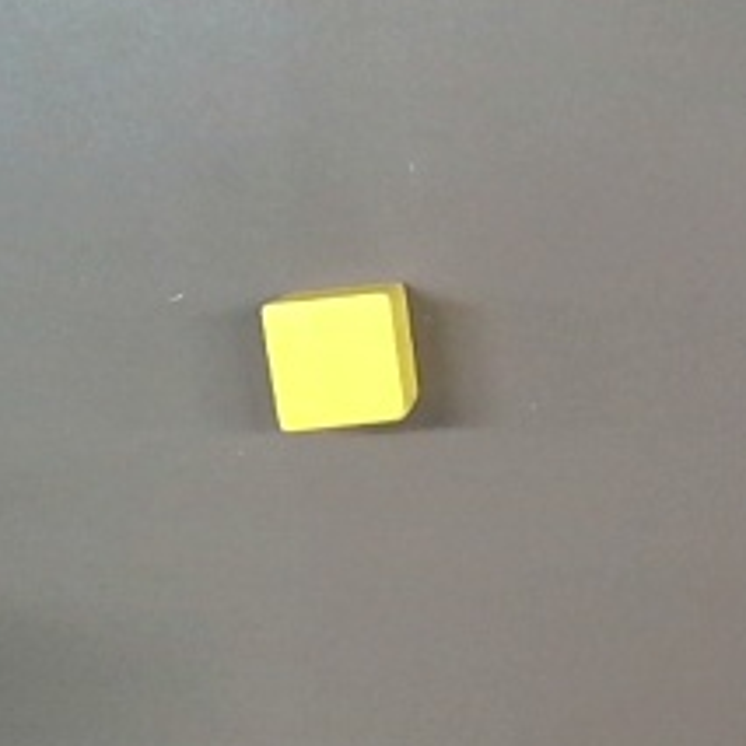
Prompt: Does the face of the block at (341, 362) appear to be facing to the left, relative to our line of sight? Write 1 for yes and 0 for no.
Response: 1

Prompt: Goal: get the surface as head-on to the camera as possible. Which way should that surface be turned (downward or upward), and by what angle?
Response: Turn it 8° up

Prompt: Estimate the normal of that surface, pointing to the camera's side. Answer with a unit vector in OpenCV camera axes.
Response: [-0.19, 0.15, -0.97]

